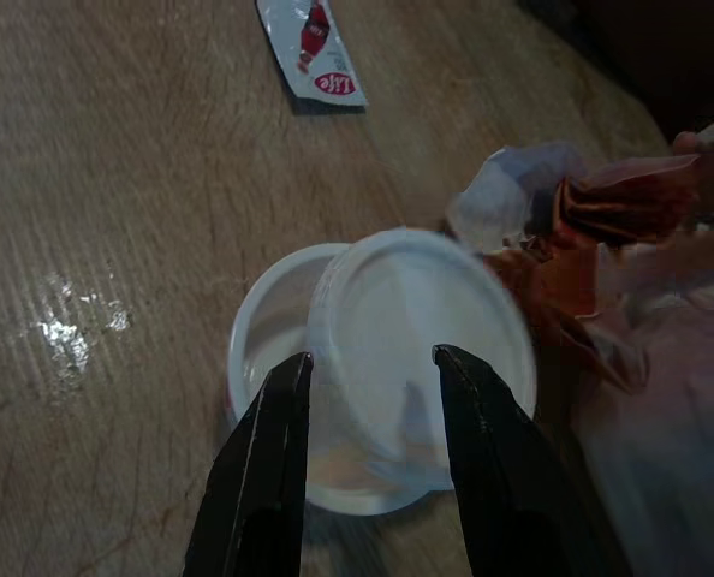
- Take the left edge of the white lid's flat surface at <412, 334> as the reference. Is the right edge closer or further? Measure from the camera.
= Further
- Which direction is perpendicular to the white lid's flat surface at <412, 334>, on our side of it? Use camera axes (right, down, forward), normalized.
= x=0.50, y=-0.14, z=-0.85
